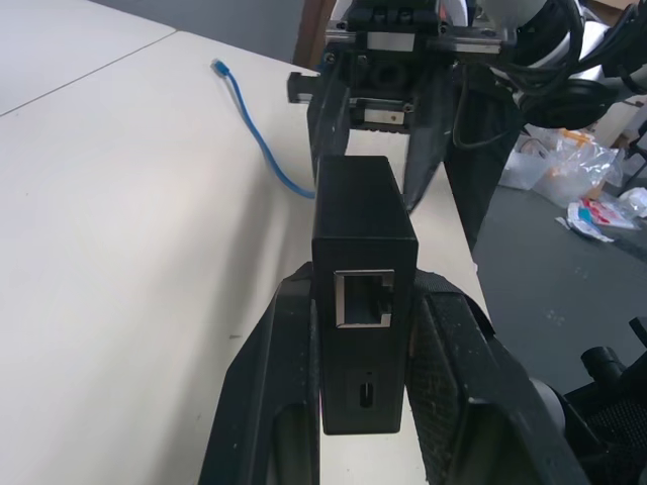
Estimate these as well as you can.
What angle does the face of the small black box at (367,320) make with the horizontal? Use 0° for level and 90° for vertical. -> 75°
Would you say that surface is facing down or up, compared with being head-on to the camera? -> down
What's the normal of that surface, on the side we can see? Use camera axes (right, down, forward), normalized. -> x=-0.03, y=0.38, z=-0.92
